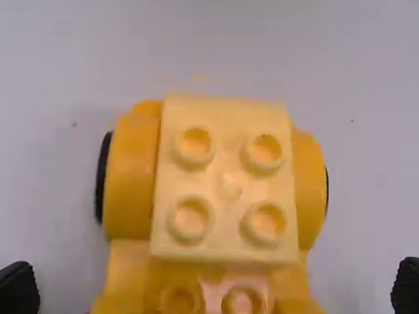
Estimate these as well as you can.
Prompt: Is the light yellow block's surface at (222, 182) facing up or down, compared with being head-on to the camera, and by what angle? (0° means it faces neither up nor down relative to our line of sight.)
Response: up by 18 deg

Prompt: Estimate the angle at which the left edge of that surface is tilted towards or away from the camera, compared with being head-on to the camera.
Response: towards the camera by 10 deg

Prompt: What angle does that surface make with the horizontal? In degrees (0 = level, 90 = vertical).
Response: 1 deg

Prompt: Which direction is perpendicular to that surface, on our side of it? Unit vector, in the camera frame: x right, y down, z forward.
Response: (0.13, -0.37, -0.92)

